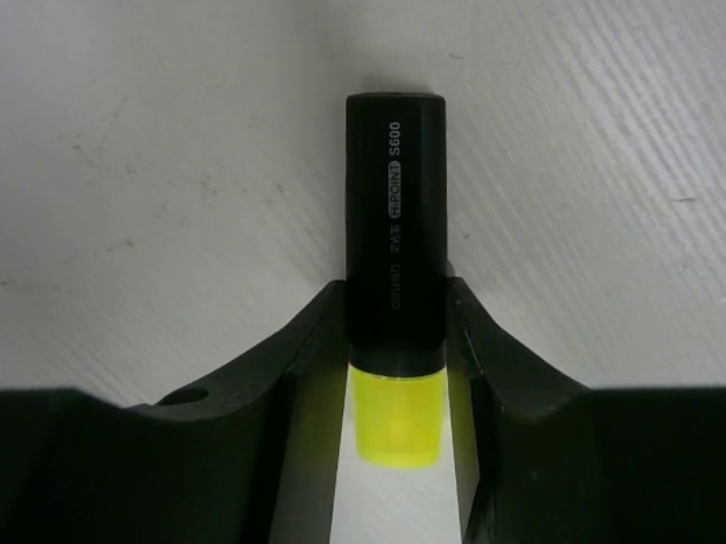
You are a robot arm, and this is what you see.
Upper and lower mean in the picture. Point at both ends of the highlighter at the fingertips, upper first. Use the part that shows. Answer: 387,93 and 403,468
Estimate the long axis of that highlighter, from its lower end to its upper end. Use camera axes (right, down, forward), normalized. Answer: [-0.06, -0.95, -0.30]
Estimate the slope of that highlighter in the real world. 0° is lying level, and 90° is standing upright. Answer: 9 deg.
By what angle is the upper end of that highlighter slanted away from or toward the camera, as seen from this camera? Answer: Toward by 20 deg.
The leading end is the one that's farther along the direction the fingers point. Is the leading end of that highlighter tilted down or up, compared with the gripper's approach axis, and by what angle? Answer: Up by 52 deg.
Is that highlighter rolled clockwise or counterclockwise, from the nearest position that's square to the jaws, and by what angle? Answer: Counterclockwise by 1 deg.
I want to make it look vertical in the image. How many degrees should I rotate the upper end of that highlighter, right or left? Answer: Turn it right by 2 deg.
